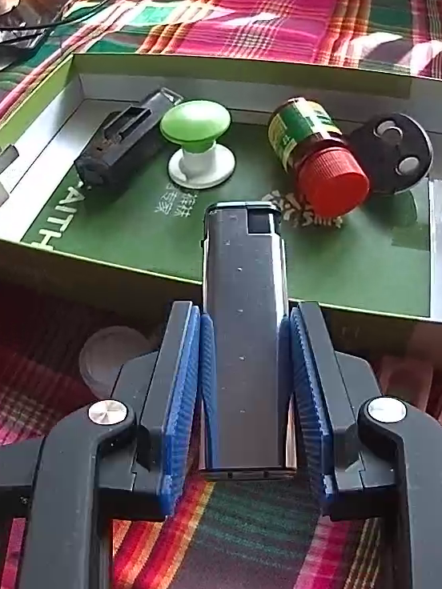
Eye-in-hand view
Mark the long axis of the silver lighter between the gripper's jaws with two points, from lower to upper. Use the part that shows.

(249, 478) and (240, 200)

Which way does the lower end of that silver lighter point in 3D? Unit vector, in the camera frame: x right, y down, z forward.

(0.00, 0.89, -0.47)

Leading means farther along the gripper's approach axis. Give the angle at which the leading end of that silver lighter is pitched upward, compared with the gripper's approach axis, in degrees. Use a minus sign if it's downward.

36

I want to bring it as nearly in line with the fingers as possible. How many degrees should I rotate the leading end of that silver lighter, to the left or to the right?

Turn it 2° to the right.

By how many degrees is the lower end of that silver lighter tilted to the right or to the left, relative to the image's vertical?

2° to the right.

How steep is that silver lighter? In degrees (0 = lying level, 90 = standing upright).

6°.

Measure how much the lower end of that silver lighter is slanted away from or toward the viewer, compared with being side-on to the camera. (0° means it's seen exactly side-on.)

24° toward the viewer.

